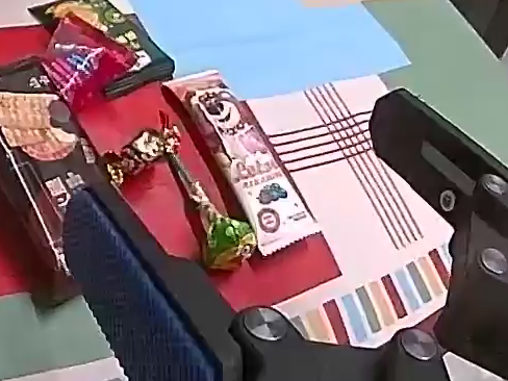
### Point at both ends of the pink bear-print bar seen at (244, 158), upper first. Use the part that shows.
(187, 68) and (296, 249)

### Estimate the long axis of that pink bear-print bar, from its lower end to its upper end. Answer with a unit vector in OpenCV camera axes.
[-0.51, -0.77, 0.38]

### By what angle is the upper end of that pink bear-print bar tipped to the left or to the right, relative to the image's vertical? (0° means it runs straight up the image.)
Left by 31°.

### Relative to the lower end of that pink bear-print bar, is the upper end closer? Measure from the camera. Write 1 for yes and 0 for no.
0

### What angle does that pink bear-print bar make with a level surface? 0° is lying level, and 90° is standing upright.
1°.

